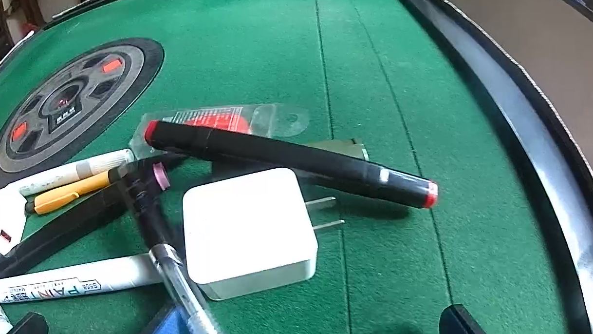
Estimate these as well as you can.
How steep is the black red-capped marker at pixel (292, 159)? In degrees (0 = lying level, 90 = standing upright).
9°

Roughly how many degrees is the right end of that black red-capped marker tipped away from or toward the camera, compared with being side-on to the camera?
toward by 2°

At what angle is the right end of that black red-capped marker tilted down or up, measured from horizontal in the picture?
down by 14°

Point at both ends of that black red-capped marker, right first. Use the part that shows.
(437, 199) and (146, 128)

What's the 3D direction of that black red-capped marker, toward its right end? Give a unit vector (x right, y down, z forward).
x=0.97, y=0.24, z=-0.01

